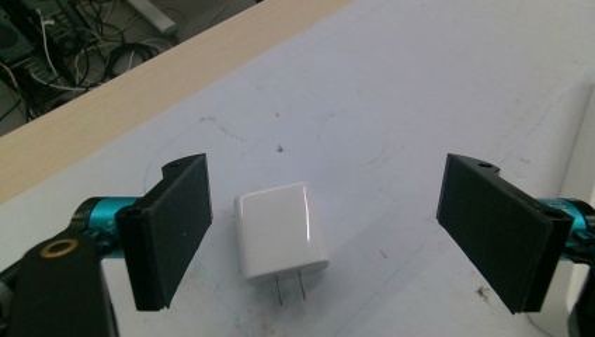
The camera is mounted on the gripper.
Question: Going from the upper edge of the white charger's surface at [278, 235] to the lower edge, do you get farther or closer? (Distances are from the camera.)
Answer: closer

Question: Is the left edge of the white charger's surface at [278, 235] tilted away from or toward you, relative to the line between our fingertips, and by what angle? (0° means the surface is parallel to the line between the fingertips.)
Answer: 2° away

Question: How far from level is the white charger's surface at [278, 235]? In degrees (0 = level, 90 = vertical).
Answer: 2°

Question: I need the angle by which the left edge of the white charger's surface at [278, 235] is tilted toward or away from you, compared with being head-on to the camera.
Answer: 6° away

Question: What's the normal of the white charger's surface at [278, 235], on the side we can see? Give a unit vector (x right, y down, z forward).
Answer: [-0.04, -0.51, -0.86]

